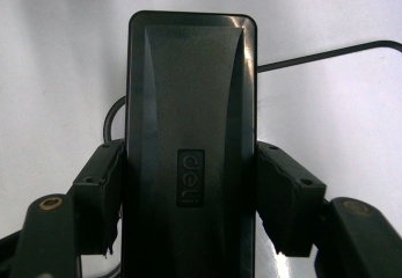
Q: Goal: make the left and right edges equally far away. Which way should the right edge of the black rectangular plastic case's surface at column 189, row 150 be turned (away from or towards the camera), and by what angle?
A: turn it towards the camera by 5°
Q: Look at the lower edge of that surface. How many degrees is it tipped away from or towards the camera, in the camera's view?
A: towards by 1°
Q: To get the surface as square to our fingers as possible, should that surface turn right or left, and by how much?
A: turn it right by 2°
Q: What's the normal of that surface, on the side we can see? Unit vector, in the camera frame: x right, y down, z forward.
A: [0.13, -0.06, -0.99]
